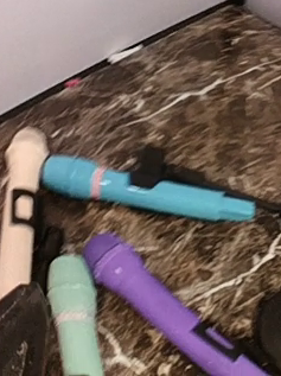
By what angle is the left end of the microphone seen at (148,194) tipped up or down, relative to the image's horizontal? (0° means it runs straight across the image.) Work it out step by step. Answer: Ends: left (42,170); right (254,213)
Result: 11 deg up
